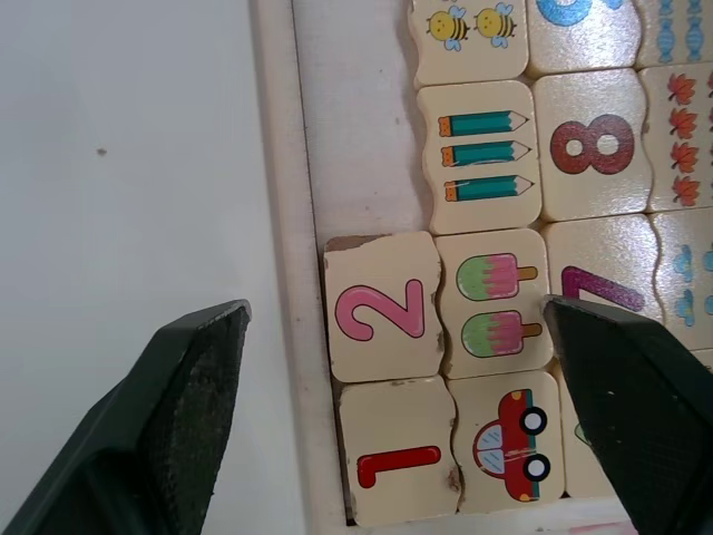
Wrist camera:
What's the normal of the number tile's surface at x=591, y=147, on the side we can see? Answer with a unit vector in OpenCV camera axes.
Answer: (0.04, 0.04, -1.00)
